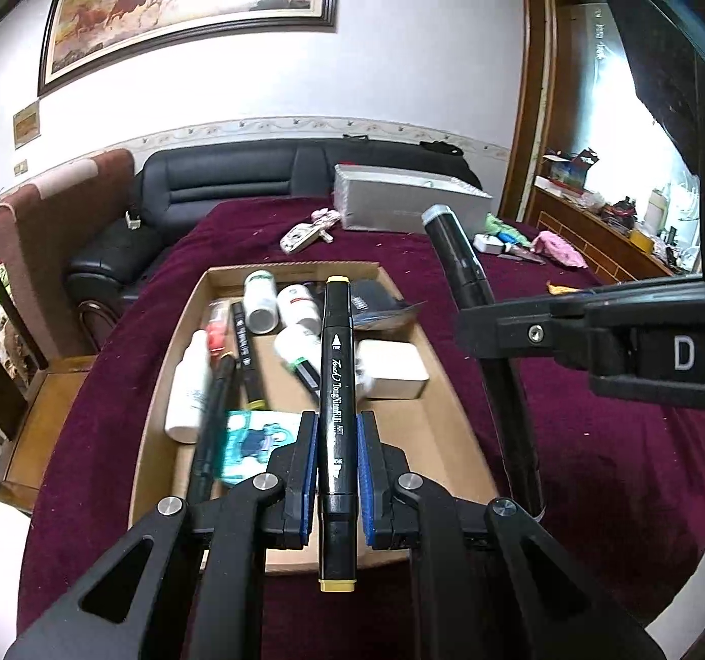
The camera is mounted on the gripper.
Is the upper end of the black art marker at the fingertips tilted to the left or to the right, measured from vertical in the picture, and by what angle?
0 deg.

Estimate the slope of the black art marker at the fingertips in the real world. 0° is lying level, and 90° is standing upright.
12 deg.

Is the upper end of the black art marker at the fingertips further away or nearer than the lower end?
Further away.

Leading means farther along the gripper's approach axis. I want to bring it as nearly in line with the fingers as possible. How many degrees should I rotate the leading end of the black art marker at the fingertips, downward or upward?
Turn it 38 deg downward.

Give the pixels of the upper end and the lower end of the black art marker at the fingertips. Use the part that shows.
[339, 276] and [337, 591]

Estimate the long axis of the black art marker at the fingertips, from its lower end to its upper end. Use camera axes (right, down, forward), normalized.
x=-0.02, y=-0.77, z=0.63

